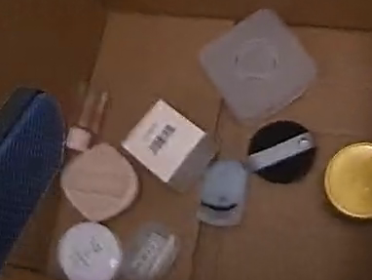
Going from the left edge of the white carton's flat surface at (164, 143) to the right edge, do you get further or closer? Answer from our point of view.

Closer.

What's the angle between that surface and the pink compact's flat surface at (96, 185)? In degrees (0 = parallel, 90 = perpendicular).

3°.

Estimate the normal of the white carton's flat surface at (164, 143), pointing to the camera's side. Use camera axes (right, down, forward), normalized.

x=-0.34, y=-0.28, z=-0.90

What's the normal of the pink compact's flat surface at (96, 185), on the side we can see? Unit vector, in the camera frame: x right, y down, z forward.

x=-0.29, y=-0.28, z=-0.91

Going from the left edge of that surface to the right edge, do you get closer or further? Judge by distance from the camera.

Closer.

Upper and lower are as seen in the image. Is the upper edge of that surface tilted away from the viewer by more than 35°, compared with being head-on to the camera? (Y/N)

N

